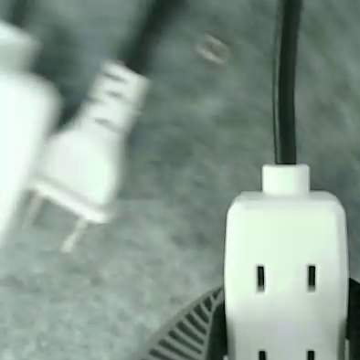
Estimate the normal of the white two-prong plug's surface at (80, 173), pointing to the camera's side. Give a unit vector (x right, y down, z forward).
[-0.22, 0.31, -0.92]
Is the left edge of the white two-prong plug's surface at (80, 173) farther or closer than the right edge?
farther
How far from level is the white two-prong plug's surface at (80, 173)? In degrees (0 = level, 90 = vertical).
2 degrees
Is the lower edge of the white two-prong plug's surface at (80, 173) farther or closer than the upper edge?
farther
